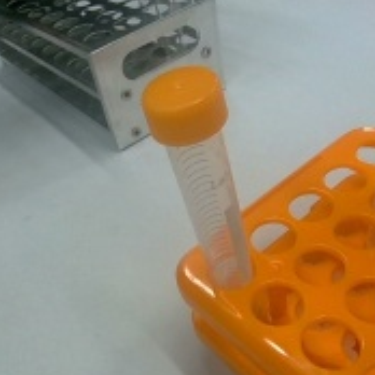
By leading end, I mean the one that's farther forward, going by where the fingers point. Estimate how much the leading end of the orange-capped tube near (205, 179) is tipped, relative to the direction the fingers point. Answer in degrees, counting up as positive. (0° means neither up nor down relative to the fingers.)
-59
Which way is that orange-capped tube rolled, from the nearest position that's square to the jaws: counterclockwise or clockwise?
Counterclockwise.
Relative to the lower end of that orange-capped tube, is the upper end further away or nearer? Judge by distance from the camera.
Nearer.
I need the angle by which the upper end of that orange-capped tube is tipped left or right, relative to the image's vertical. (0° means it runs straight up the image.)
Left by 17 degrees.
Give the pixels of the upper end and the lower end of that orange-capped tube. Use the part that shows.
(172, 70) and (238, 287)
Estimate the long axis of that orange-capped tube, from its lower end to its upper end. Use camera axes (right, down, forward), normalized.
[-0.24, -0.67, -0.70]
